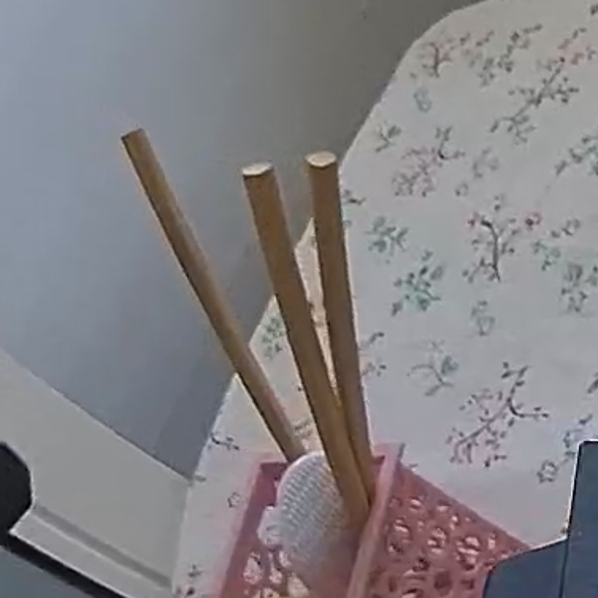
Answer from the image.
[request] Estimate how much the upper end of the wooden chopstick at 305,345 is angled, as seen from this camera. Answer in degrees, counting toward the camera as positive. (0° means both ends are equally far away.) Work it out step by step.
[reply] Ends: upper 256,165; lower 363,522
Axis, lower to upper (right, down, forward): x=-0.24, y=-0.85, z=-0.47
Result: 32
